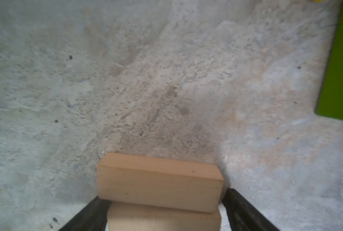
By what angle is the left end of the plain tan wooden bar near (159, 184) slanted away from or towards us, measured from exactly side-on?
0°.

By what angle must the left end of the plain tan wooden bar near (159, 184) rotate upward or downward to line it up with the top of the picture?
Turn it down by 9°.

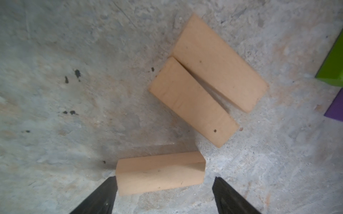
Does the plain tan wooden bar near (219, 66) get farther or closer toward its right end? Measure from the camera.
Farther.

